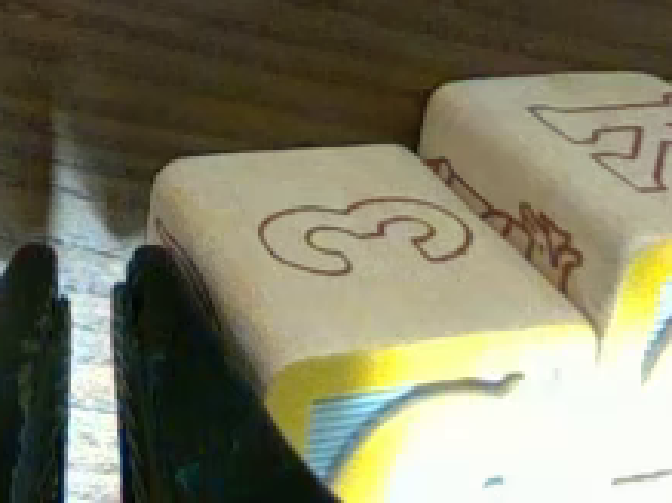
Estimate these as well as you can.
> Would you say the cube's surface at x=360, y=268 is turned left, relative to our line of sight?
No.
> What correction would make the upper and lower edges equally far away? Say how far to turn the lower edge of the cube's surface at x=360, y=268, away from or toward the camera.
Turn it 55° away from the camera.
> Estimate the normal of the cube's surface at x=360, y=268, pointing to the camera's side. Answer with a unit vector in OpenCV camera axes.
[0.17, -0.82, -0.55]
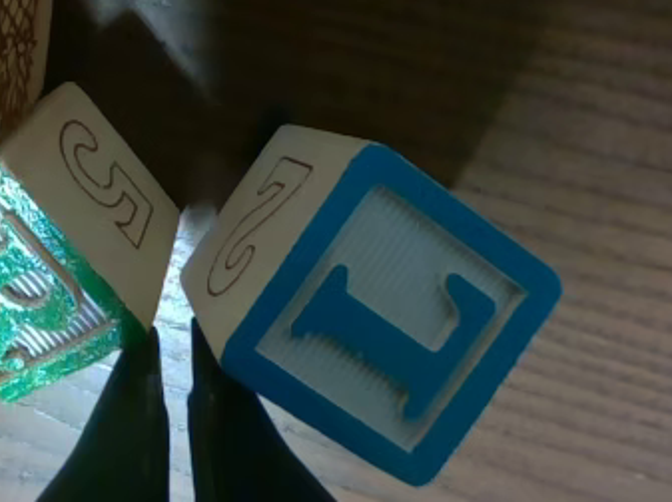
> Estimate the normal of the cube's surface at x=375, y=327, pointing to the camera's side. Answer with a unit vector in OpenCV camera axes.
[0.37, 0.23, -0.90]
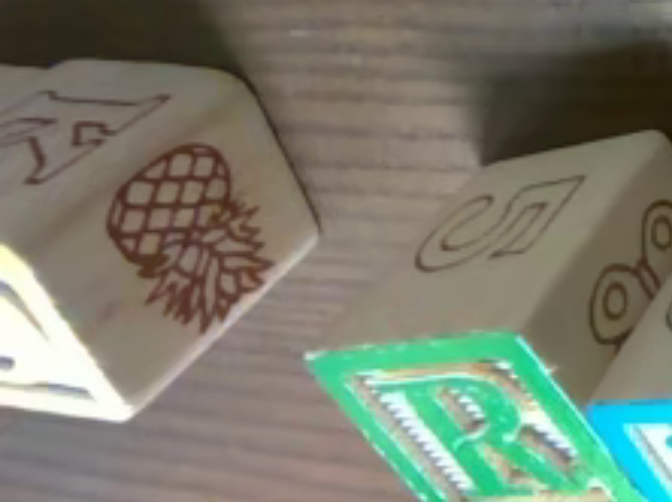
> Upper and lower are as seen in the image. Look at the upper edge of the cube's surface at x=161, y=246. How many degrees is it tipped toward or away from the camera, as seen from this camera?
10° toward.
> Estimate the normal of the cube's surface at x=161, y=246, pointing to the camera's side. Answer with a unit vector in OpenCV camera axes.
[0.71, 0.13, -0.69]
